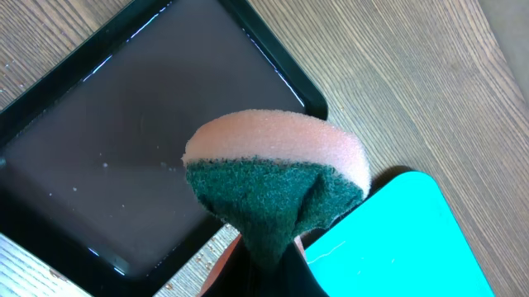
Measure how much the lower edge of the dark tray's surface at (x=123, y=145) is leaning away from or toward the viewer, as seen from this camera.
6 degrees away.
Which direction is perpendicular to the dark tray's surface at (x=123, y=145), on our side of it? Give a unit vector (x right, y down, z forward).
x=0.25, y=0.12, z=-0.96
